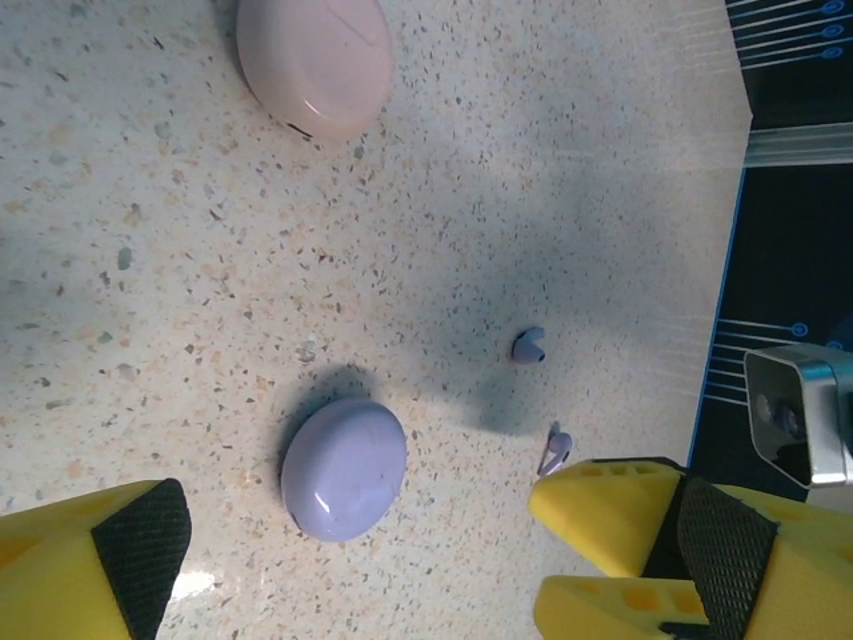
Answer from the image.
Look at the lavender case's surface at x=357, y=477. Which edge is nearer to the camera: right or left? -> left
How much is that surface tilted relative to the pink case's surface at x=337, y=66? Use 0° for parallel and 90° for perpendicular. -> 4°
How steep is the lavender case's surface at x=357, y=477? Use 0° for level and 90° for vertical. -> 1°
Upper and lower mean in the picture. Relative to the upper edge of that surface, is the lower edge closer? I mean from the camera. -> no
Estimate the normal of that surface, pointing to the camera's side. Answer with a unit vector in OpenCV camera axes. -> x=0.77, y=0.15, z=-0.62
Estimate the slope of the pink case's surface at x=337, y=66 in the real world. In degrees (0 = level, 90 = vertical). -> 5°
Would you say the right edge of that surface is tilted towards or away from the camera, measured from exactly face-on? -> away
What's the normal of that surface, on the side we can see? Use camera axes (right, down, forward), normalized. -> x=0.75, y=0.22, z=-0.62
